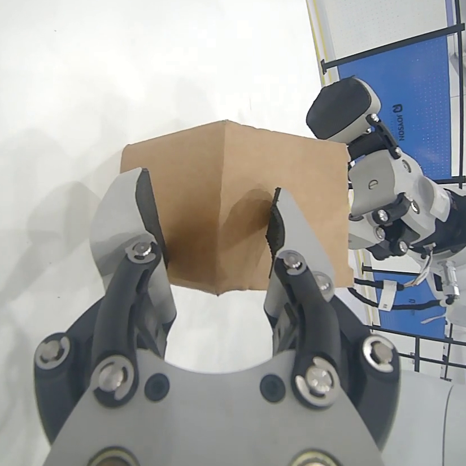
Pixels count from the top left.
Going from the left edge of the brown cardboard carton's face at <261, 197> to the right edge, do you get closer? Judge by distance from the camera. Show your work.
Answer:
Normal (right, down, forward): (0.48, 0.05, -0.87)
Result: No.
